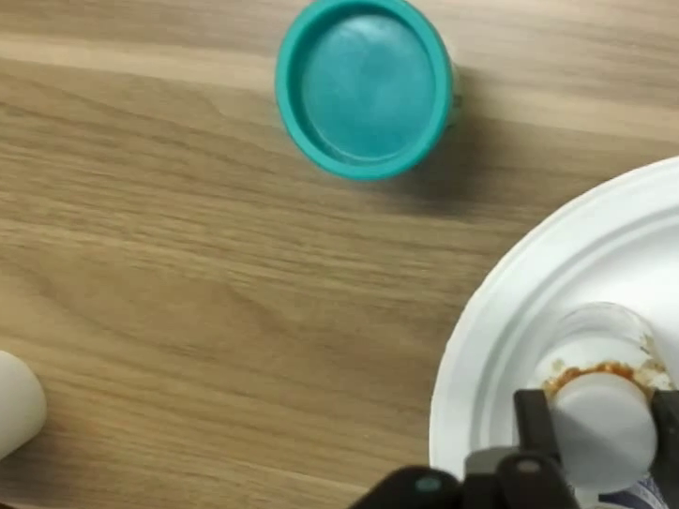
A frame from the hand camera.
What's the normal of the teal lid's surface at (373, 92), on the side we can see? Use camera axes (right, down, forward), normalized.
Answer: x=-0.38, y=0.16, z=-0.91
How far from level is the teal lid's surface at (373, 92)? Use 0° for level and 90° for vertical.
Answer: 1°.
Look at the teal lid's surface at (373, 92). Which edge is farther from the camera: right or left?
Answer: Left.
